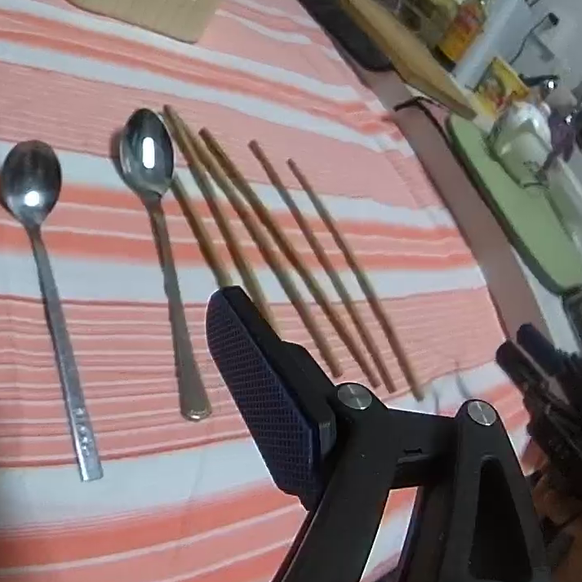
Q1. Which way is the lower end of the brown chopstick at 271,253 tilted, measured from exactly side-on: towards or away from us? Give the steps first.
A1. Ends: lower 335,377; upper 197,131
Axis, upper to lower (right, down, forward): (0.49, 0.85, -0.19)
Result: towards

